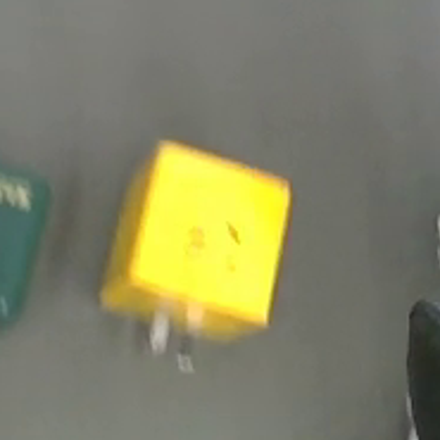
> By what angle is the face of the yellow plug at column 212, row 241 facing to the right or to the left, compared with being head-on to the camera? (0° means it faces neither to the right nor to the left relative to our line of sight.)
to the right by 20°
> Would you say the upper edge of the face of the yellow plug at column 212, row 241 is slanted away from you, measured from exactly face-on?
yes
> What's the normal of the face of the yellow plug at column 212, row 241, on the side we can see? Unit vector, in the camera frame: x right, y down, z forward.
(0.33, -0.25, -0.91)
